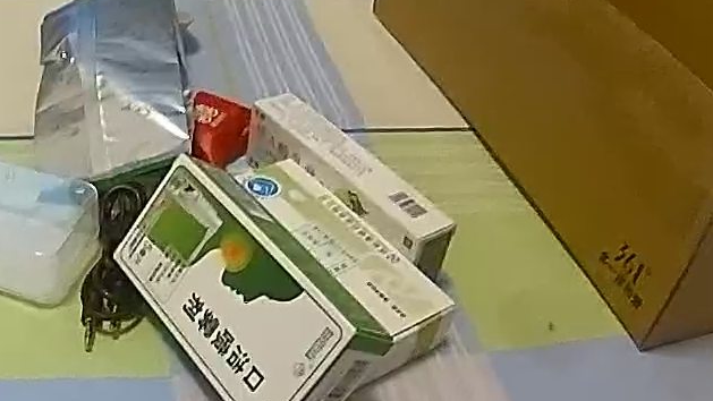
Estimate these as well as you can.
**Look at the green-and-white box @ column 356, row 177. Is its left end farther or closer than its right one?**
Farther.

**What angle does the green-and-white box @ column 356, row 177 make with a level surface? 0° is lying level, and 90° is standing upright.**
4°.

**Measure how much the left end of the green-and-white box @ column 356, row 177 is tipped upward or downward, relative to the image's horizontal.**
Upward by 37°.

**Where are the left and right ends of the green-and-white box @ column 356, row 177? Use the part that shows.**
column 257, row 103 and column 452, row 253

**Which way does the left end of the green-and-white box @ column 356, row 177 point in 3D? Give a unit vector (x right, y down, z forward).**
[-0.67, -0.52, 0.53]

